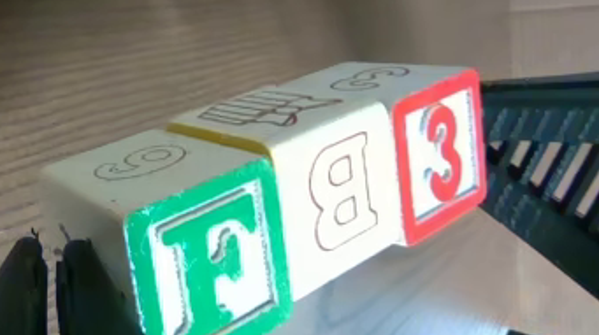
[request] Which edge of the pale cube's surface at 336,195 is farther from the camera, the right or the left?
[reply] right
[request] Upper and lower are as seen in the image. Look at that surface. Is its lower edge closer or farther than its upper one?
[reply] farther
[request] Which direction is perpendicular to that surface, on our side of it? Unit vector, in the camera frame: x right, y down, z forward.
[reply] (0.76, 0.15, -0.64)
